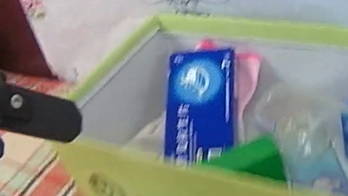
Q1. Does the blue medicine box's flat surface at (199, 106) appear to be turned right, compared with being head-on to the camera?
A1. No.

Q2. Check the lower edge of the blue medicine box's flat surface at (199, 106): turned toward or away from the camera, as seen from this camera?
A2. Toward.

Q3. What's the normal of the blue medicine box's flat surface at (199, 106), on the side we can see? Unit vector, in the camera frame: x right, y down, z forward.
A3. [-0.32, -0.43, -0.85]

